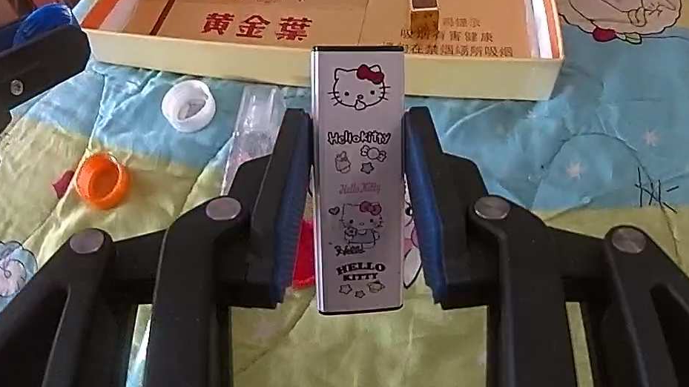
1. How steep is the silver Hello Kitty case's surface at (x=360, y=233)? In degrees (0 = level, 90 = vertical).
45°
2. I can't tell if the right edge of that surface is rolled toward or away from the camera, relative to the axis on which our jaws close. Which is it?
away
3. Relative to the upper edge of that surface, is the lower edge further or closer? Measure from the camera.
further
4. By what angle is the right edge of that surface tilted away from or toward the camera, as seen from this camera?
away by 11°
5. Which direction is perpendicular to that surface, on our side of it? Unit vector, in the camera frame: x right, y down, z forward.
(0.14, 0.29, -0.95)
